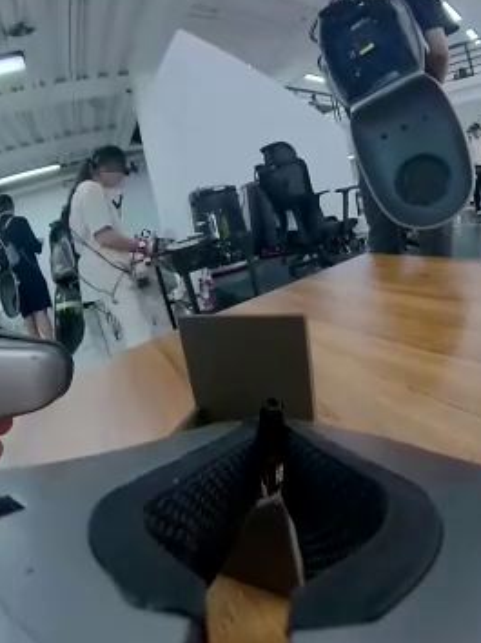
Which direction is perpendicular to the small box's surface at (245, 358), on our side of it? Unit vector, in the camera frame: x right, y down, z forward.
(-0.43, 0.33, -0.84)
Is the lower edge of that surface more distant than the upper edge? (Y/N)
Y
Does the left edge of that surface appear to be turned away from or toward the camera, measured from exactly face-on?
away
